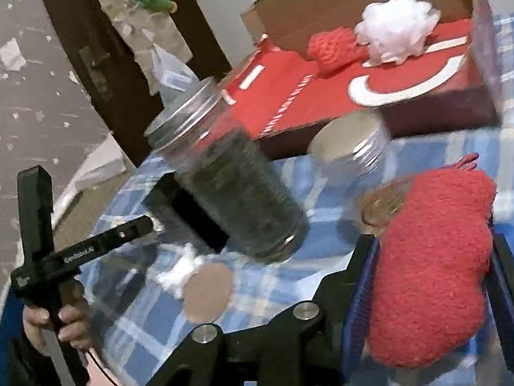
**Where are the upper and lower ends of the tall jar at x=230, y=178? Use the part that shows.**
x=175, y=99 and x=293, y=252

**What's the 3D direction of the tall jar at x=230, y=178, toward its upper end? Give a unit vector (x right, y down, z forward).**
[-0.57, -0.68, -0.46]

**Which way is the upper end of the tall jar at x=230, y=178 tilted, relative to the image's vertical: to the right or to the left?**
Left

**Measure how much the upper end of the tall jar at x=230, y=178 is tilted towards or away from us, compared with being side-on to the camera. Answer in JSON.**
{"direction": "towards", "degrees": 25}

